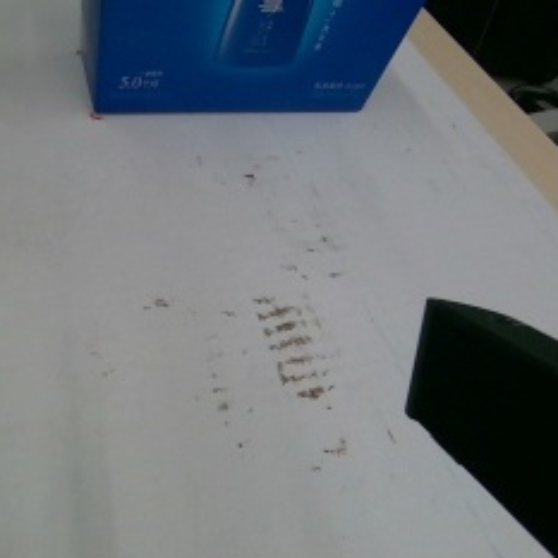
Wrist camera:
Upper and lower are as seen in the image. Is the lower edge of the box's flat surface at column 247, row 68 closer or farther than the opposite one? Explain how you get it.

Normal (right, down, forward): x=0.30, y=0.81, z=-0.51
Result: Farther.

